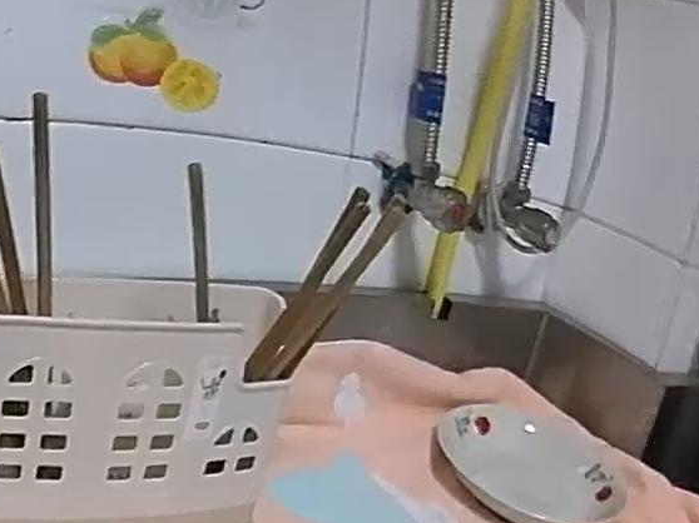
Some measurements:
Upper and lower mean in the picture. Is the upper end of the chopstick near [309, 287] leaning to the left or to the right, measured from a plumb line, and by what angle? 16° right.
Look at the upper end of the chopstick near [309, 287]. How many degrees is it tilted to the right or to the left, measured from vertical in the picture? 31° right.
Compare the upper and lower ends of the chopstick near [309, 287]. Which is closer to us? Upper.
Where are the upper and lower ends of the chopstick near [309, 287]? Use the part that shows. [366, 189] and [249, 384]
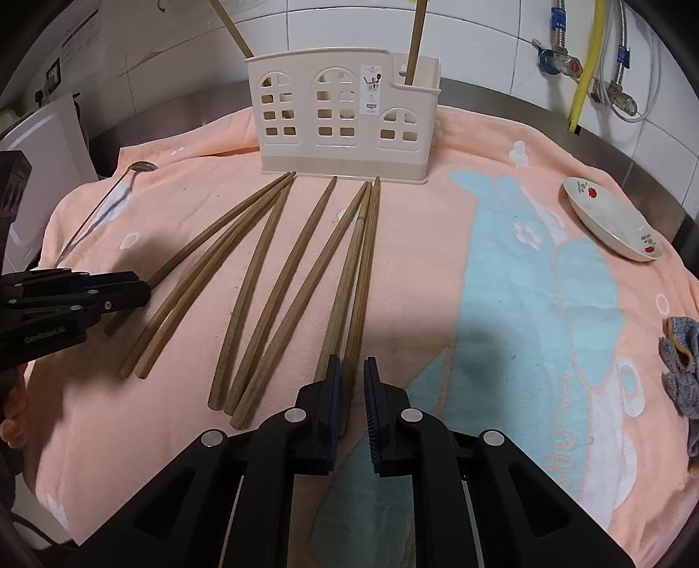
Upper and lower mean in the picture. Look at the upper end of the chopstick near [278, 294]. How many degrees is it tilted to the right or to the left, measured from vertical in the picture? 24° right.
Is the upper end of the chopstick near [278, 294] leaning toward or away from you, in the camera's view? Away.
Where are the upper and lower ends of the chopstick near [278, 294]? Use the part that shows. [336, 176] and [229, 415]
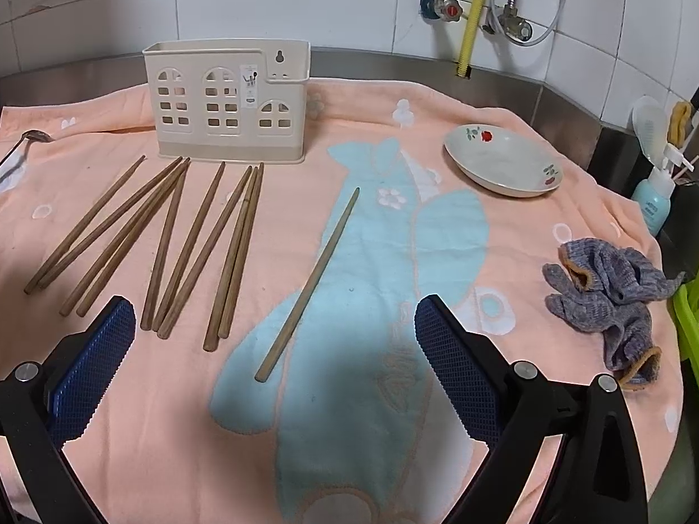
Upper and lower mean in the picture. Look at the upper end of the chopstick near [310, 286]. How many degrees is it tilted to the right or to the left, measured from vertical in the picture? 27° right.
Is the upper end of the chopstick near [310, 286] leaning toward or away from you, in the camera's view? Away.
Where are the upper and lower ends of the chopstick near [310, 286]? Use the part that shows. [358, 188] and [258, 381]
